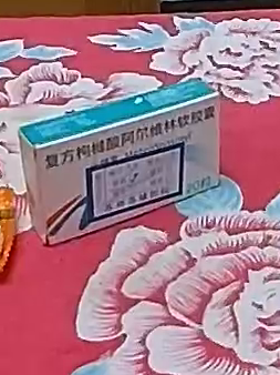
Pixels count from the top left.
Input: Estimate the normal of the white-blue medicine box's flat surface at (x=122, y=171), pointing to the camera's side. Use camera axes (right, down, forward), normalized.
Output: (0.50, 0.43, -0.75)
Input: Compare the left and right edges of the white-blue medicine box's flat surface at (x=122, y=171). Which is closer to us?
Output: the left edge
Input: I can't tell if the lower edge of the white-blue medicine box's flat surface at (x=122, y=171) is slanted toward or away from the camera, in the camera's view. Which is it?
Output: away from the camera
